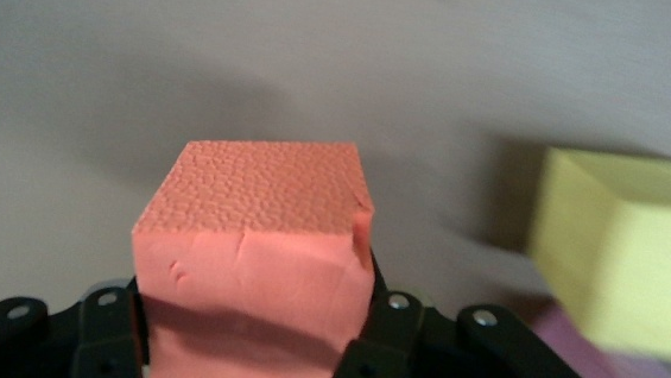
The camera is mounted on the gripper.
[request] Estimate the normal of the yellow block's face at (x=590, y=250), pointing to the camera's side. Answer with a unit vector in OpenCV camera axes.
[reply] (-0.99, -0.13, -0.05)
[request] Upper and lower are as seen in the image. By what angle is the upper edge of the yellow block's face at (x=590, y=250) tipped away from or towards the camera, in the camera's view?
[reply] 7 degrees away from the camera
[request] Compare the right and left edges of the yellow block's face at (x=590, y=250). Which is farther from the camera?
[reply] the left edge
